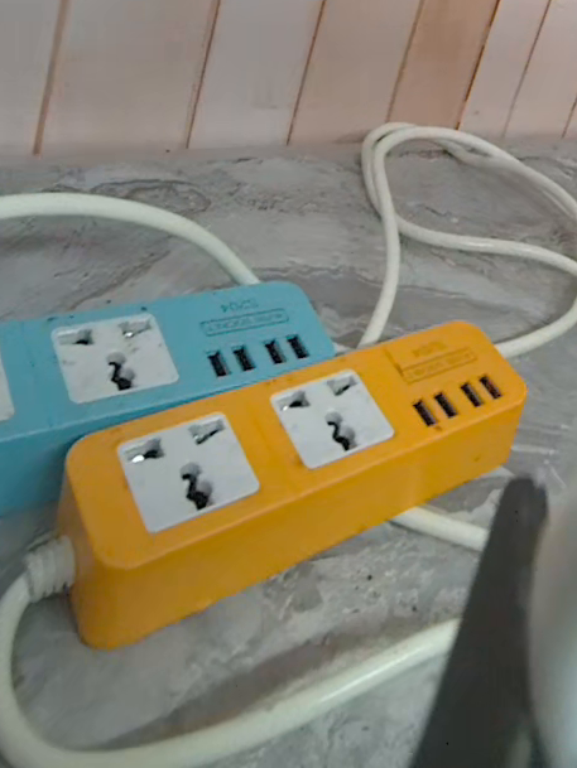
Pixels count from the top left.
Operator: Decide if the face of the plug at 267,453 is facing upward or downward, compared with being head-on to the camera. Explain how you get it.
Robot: Normal (right, down, forward): [0.15, -0.71, -0.69]
Result: Upward
